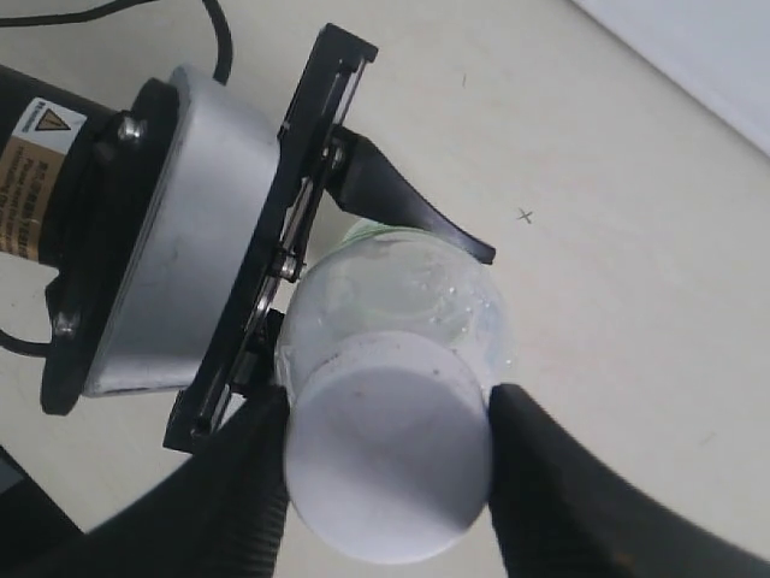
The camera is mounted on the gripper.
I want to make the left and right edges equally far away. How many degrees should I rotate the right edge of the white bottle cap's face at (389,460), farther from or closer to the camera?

0°

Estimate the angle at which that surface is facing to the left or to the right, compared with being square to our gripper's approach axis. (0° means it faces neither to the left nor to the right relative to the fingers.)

left by 1°

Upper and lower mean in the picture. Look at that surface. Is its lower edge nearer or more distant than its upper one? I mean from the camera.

more distant

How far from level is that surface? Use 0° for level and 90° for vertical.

9°

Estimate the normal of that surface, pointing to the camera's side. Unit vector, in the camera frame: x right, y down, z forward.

x=-0.01, y=0.17, z=-0.98

